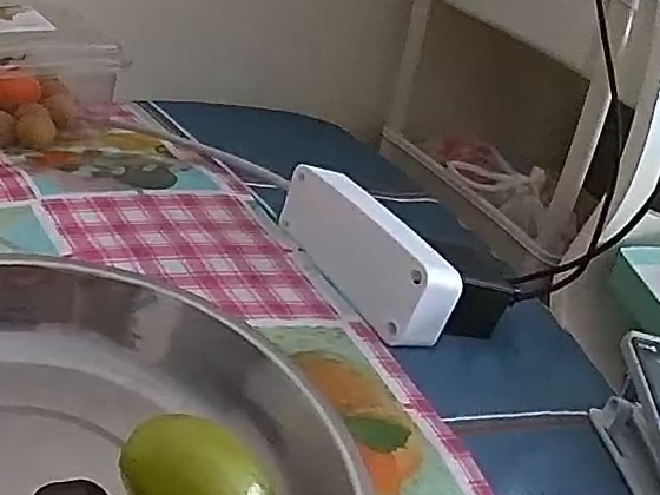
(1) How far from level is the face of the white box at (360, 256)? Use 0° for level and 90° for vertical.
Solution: 83 degrees
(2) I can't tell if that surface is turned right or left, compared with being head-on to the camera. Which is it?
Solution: left
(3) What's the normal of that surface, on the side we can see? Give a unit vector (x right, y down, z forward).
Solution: x=-0.73, y=-0.08, z=-0.68
